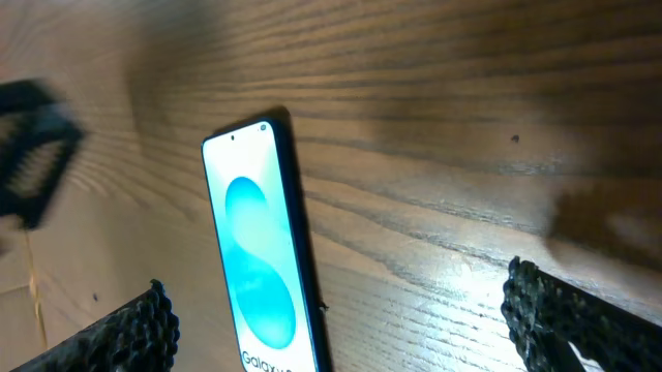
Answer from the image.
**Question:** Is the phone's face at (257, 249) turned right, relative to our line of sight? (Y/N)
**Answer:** N

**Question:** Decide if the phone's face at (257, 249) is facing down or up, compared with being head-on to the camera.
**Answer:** Down.

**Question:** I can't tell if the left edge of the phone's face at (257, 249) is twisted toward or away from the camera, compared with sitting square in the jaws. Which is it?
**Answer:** Away.

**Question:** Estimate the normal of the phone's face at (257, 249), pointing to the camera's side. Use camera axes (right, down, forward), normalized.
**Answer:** x=-0.63, y=0.14, z=-0.77

